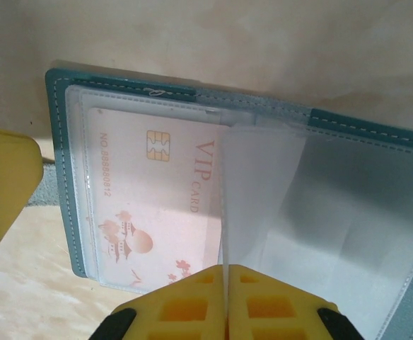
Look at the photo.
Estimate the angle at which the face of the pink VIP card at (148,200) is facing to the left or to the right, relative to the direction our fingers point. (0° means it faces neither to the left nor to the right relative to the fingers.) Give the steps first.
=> Normal (right, down, forward): (-0.19, 0.39, -0.90)
Fingers: (0.06, -0.43, 0.90)
Result: 8° left.
